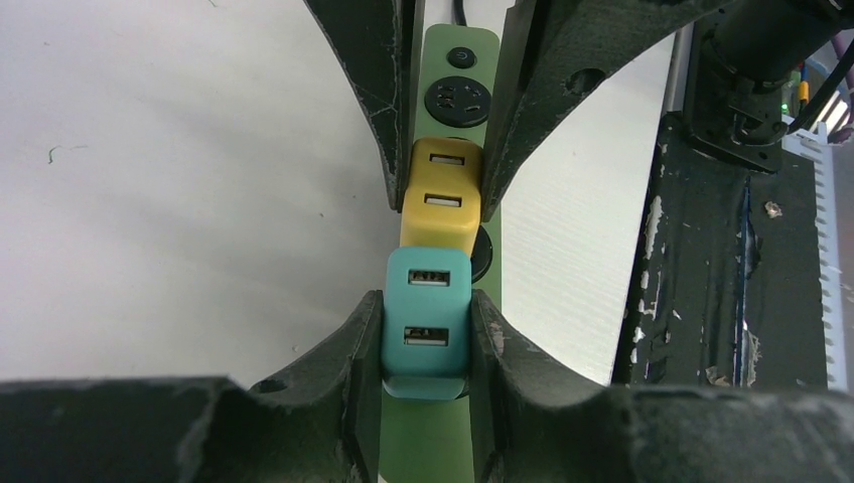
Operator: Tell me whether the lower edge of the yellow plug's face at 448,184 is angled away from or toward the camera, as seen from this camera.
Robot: toward the camera
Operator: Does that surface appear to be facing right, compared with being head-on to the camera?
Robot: yep
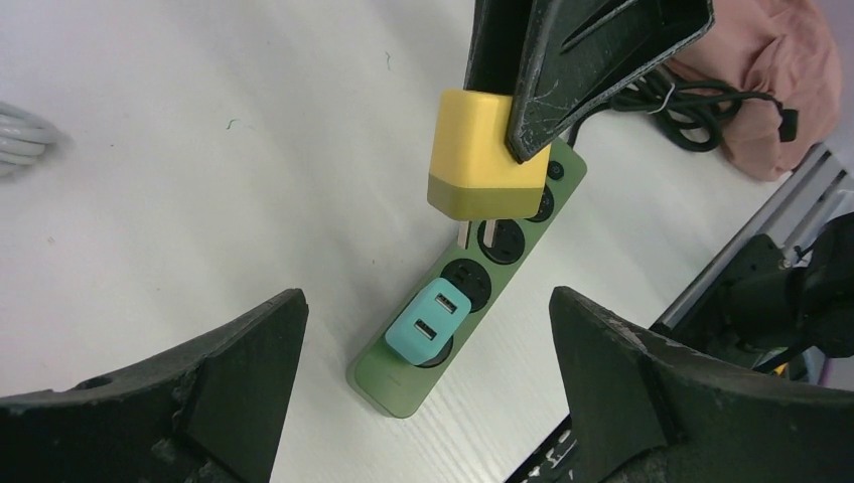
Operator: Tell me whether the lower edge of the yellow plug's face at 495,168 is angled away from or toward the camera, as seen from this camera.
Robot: away from the camera
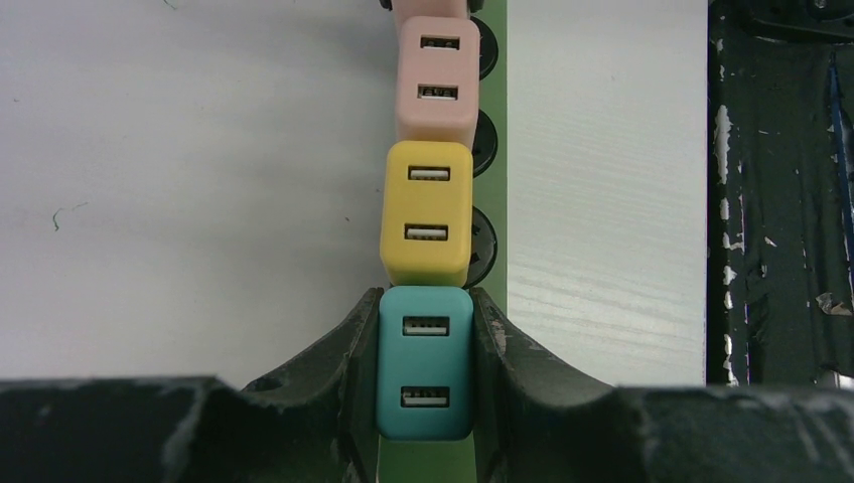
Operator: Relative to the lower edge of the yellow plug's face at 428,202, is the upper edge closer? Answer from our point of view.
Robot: nope
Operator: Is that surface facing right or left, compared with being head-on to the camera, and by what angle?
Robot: 1° left
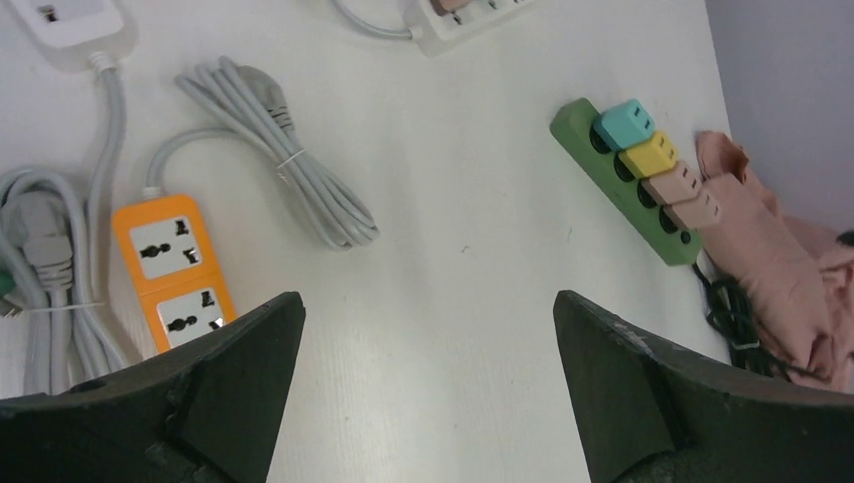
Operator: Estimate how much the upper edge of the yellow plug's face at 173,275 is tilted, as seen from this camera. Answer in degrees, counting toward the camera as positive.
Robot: -3
